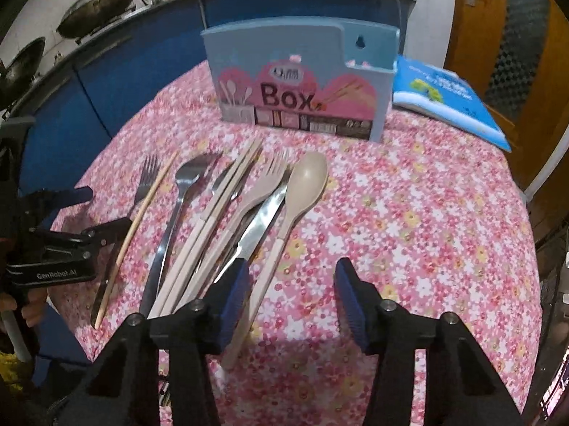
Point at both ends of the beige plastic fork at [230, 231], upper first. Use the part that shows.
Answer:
[286, 152] and [178, 311]
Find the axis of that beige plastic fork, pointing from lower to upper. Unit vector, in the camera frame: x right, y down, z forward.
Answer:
[0.46, -0.76, 0.45]
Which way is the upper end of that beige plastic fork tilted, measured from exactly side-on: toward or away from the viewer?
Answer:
Away
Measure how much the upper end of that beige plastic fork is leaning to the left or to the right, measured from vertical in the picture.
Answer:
Right by 34°
